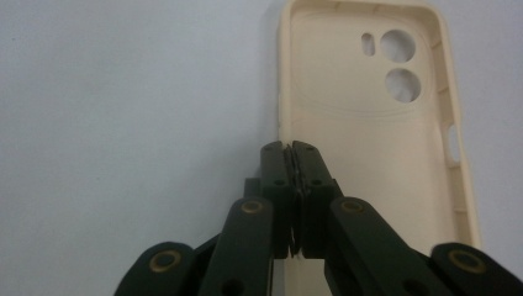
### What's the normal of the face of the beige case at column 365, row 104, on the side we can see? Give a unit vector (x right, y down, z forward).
x=0.12, y=-0.16, z=-0.98

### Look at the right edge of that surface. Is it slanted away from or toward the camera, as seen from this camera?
away

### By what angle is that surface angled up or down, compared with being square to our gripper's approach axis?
27 deg up

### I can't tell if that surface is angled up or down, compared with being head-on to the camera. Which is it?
up

